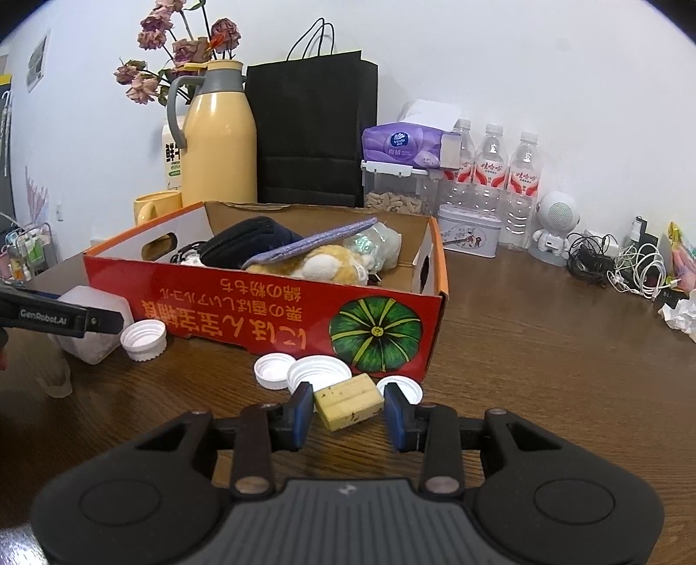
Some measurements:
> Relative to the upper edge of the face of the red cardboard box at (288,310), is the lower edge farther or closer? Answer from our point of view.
Farther.
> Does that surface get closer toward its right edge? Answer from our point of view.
Yes.
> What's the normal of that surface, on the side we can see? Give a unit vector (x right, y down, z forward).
(-0.21, 0.43, -0.88)
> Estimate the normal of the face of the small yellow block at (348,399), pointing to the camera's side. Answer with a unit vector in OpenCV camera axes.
(-0.04, -0.83, -0.55)
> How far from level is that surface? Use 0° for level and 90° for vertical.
11 degrees.
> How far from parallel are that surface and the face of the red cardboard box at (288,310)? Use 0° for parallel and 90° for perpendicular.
82 degrees.
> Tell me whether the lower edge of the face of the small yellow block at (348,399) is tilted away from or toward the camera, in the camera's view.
Toward the camera.
